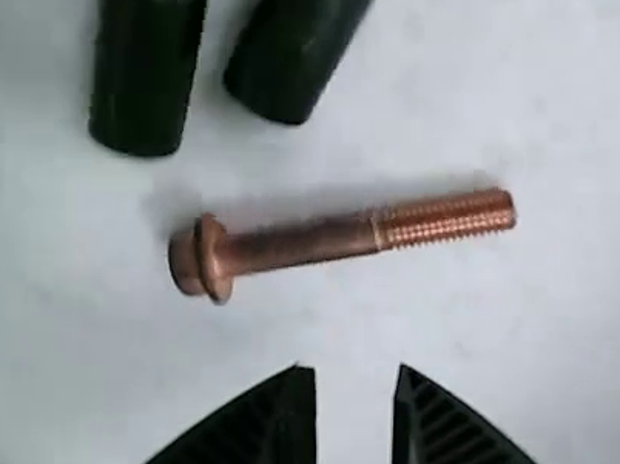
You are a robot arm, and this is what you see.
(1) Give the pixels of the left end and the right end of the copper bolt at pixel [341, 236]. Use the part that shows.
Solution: [170, 266] and [514, 206]
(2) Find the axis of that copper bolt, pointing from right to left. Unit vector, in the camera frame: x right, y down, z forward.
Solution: (-0.97, 0.17, 0.18)
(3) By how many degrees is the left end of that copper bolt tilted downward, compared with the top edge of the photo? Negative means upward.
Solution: 10
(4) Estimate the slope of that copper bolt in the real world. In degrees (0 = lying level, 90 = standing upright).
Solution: 5 deg
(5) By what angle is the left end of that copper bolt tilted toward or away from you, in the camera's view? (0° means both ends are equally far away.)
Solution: Away by 9 deg
